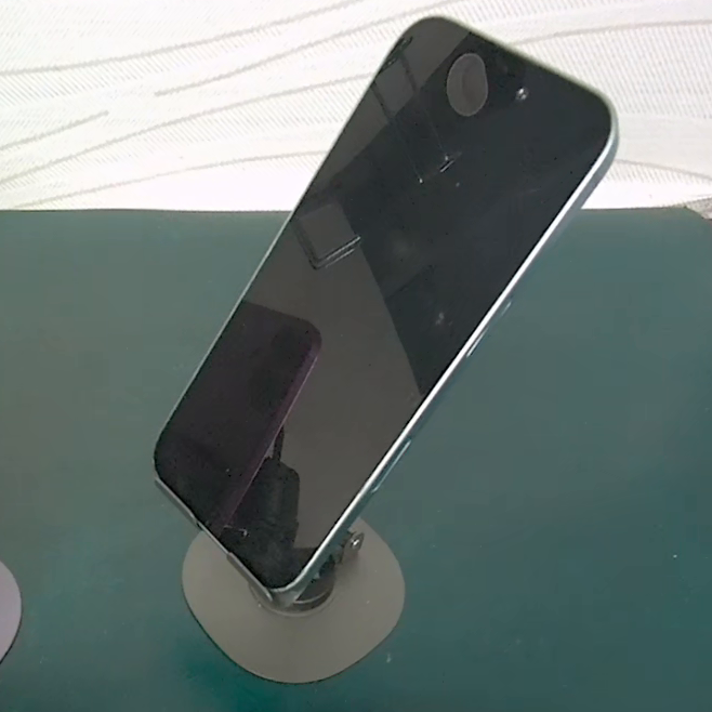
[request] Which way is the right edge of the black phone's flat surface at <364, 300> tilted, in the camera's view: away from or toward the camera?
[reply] Toward the camera.
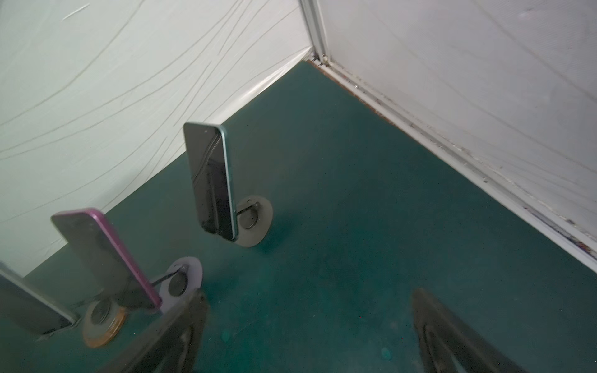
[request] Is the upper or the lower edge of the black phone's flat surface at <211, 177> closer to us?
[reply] The upper edge.
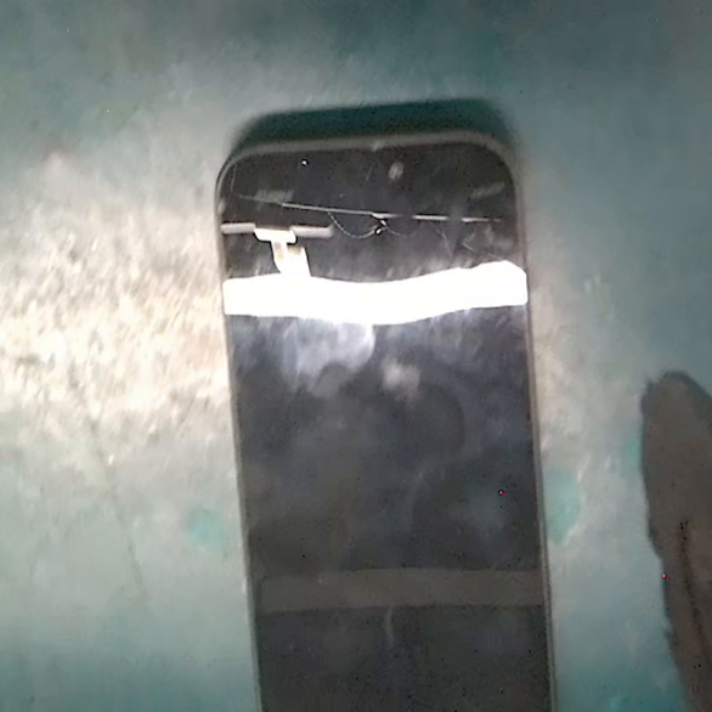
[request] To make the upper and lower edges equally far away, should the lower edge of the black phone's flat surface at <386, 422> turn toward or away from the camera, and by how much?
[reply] Turn it toward the camera by 30°.
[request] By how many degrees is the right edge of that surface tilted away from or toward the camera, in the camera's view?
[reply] Toward the camera by 1°.
